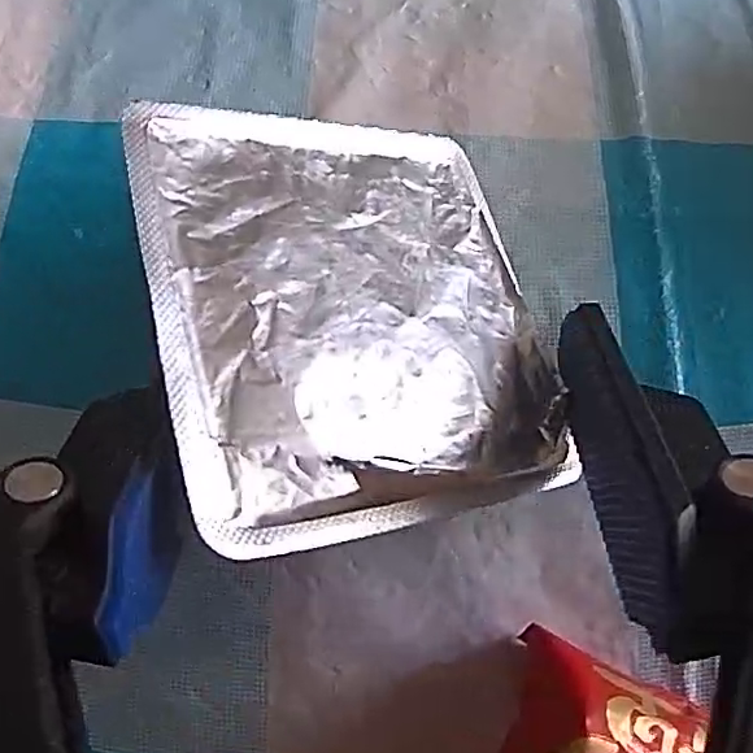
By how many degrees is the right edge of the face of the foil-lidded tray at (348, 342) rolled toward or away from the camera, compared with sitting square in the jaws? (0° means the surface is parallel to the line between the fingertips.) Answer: away by 26 deg
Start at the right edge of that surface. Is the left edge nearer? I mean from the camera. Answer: yes
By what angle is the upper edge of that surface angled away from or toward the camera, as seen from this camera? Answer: away by 20 deg
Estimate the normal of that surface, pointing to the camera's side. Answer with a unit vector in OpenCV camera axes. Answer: [0.43, -0.28, -0.86]
